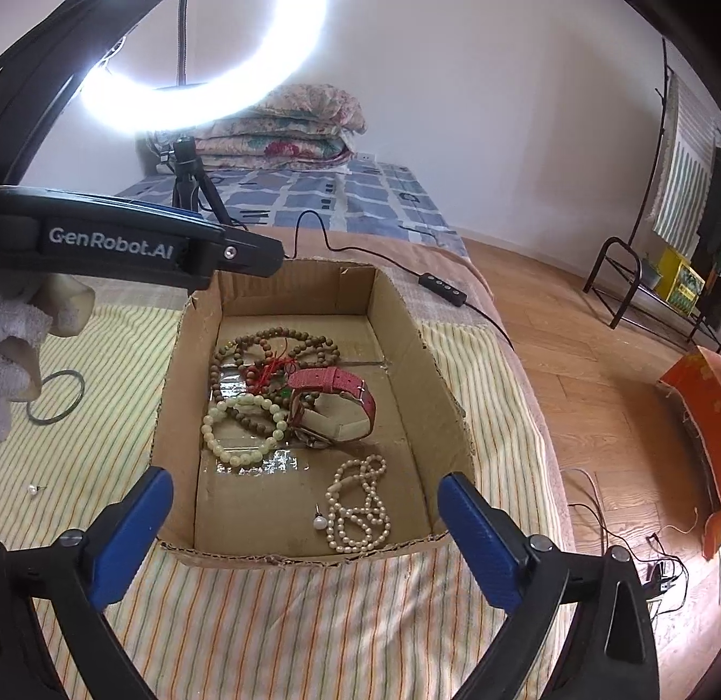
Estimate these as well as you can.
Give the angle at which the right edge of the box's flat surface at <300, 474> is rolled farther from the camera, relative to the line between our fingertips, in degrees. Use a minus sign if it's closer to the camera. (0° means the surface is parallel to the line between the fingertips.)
1
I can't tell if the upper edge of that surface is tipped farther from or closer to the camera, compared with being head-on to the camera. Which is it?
farther
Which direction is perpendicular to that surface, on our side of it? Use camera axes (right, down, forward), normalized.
[0.15, -0.74, -0.65]
